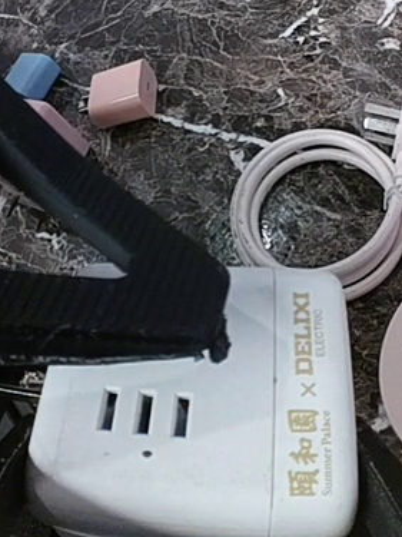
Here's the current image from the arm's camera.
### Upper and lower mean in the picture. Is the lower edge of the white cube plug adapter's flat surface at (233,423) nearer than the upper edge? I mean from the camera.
Yes

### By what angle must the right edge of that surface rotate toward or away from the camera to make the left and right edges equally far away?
Turn it 1° away from the camera

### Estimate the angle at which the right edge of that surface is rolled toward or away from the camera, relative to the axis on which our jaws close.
5° toward the camera

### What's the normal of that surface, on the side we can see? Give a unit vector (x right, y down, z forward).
x=-0.08, y=-0.58, z=-0.81

